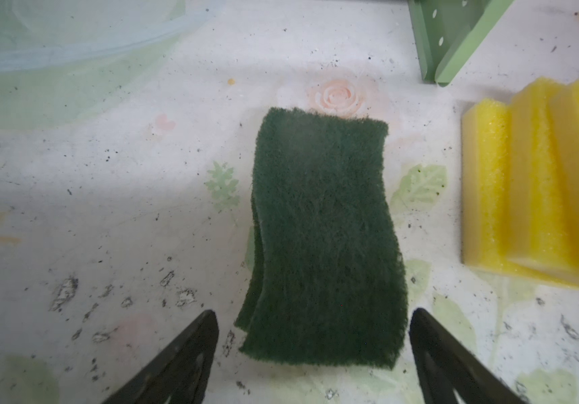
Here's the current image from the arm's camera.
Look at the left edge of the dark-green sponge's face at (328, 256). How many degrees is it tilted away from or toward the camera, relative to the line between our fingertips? toward by 5 deg
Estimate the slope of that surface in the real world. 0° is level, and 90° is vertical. 2 deg
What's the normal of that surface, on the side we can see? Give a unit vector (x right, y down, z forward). x=-0.01, y=-0.25, z=-0.97
